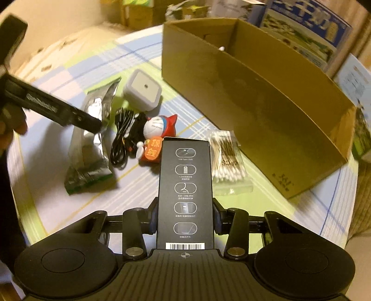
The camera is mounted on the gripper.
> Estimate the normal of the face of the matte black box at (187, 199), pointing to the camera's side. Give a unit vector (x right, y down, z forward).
x=0.03, y=-0.54, z=-0.84
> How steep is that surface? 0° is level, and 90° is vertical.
5 degrees
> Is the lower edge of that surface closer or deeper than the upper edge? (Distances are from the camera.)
closer
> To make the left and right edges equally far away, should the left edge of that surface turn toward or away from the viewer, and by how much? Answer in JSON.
{"turn": "away", "degrees": 3}
